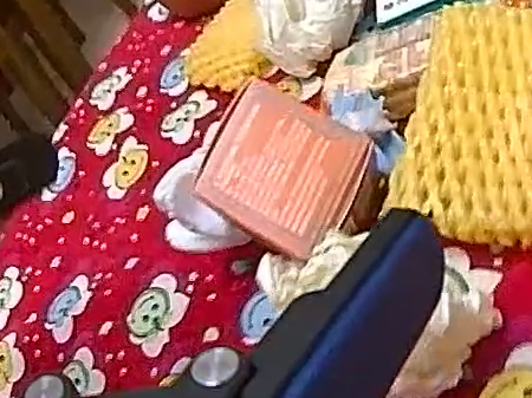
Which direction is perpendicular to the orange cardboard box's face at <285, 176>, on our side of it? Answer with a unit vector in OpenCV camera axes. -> (-0.17, -0.22, -0.96)
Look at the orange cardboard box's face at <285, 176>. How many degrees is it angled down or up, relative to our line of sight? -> Up by 15°
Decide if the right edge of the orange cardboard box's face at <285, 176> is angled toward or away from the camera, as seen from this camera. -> Toward the camera
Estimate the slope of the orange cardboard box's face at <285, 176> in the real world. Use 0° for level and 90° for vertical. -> 39°
